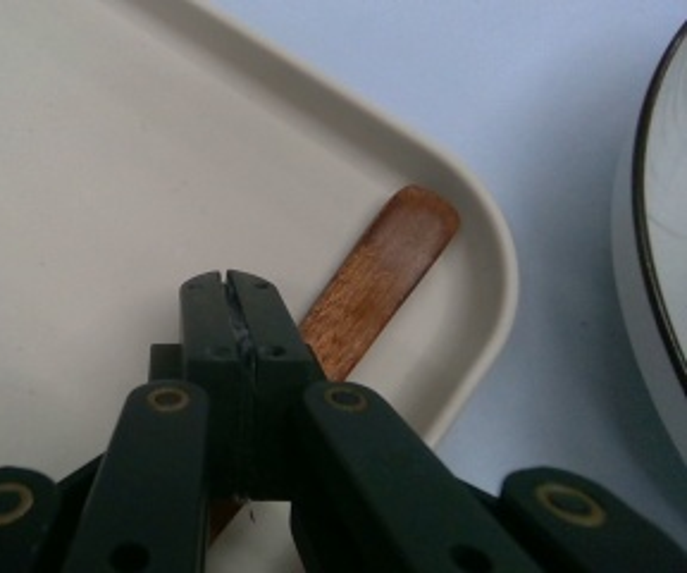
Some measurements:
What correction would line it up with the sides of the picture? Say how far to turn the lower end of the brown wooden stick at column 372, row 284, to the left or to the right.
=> turn it to the right by 35°
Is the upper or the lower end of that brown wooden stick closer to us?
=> the lower end
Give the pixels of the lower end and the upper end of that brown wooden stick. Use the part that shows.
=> column 312, row 368 and column 436, row 194
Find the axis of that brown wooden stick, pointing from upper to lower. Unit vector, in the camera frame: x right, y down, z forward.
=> [-0.53, 0.76, -0.38]
